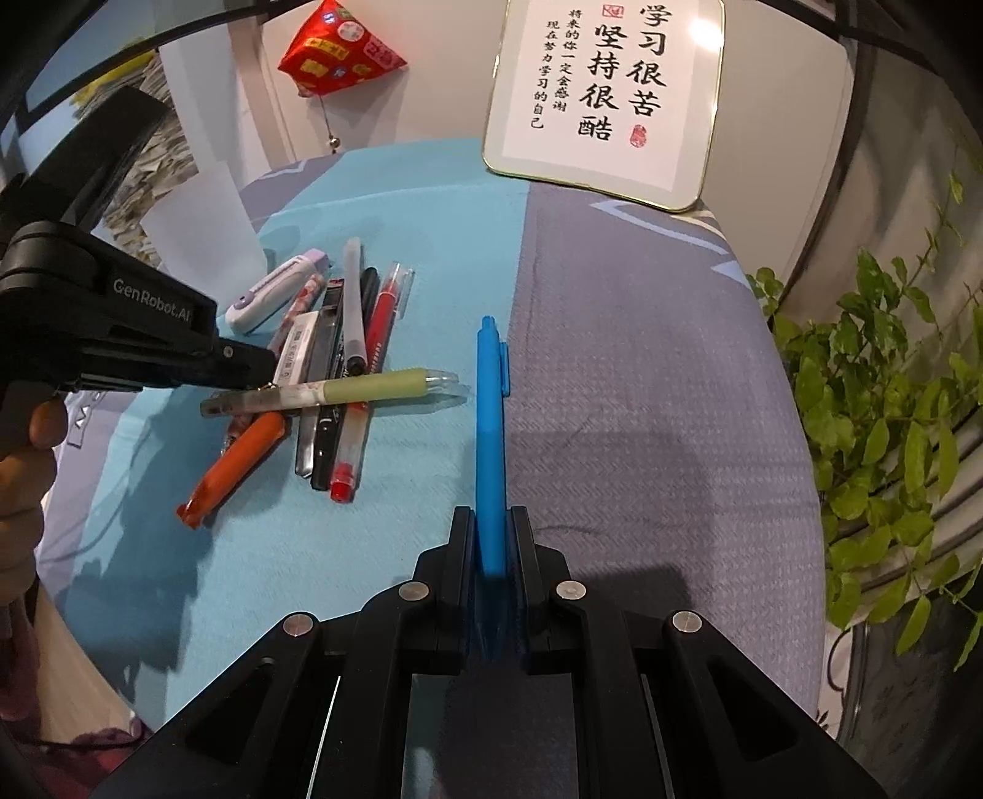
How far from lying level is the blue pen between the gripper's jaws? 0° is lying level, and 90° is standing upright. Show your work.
Ends: upper column 493, row 316; lower column 488, row 578
Axis, lower to upper (right, down, forward): x=0.01, y=-0.80, z=0.60
Up: x=-0.06, y=-0.58, z=-0.81
Result: 2°
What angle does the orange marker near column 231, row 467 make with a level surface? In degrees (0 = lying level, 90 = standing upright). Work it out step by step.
Ends: upper column 281, row 414; lower column 185, row 523
Axis, lower to upper (right, down, forward): x=0.56, y=-0.66, z=0.50
Up: x=-0.06, y=-0.58, z=-0.81
Result: 3°
